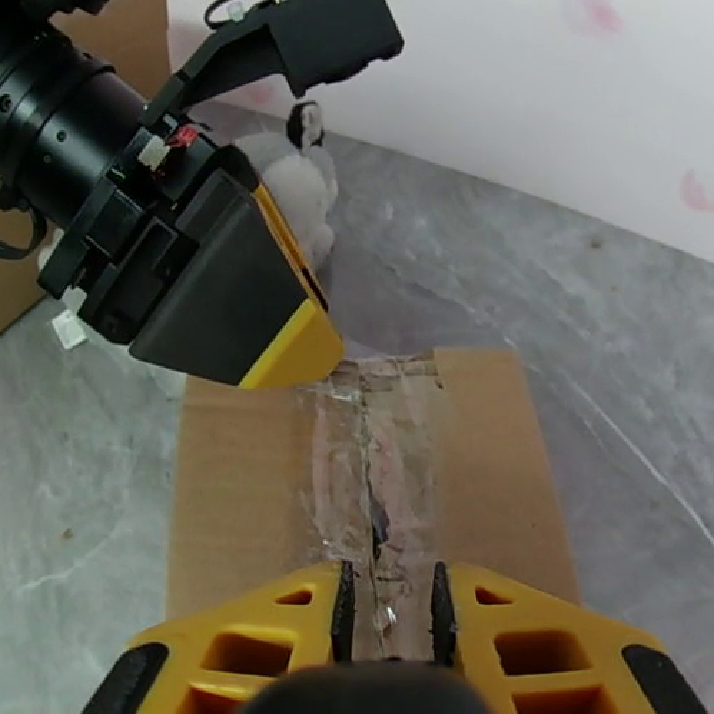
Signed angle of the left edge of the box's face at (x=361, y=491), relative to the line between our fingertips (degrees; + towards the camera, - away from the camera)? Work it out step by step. Normal (right, down, forward): [0.05, -0.60, -0.80]
Line between the fingertips: [1.00, 0.00, -0.06]
Result: 6
